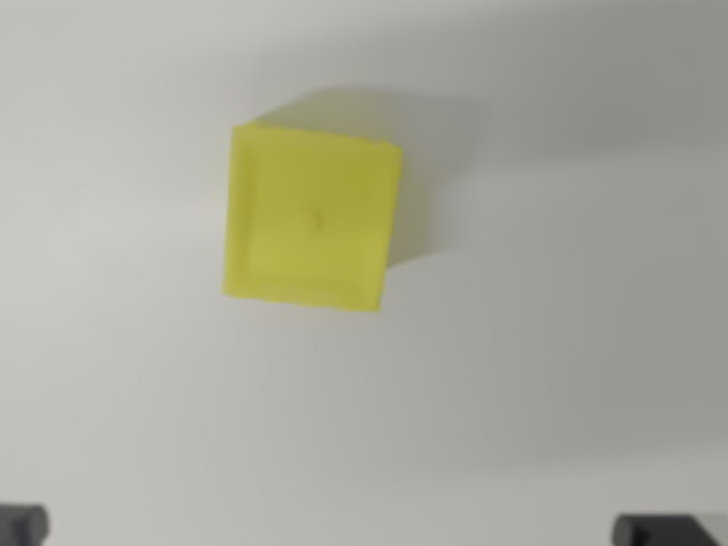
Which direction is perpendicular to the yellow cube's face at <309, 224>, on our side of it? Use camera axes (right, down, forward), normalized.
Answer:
(0.11, 0.27, -0.96)
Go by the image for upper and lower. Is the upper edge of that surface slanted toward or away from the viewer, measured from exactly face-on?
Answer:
toward
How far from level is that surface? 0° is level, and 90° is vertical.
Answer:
3 deg
